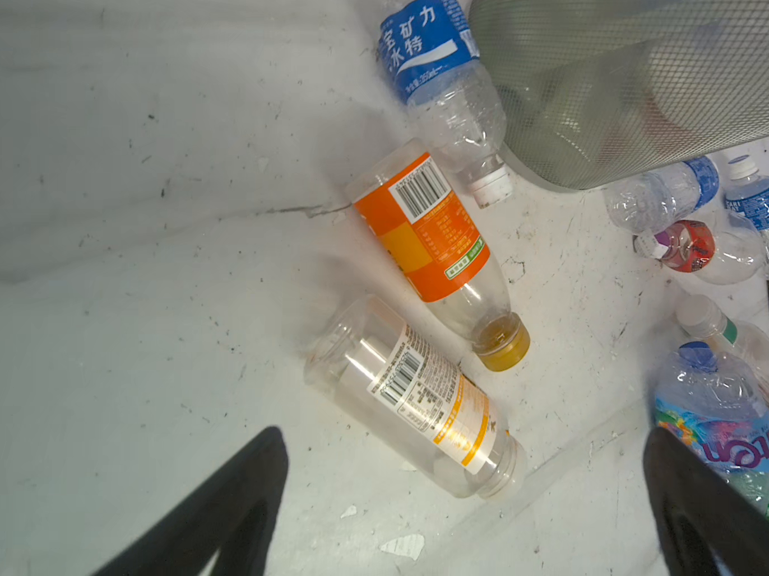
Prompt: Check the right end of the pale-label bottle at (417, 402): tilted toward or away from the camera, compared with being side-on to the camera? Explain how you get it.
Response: Ends: right (513, 490); left (328, 322)
Axis, left to right (right, down, forward): x=0.72, y=0.67, z=0.16
Result: Away

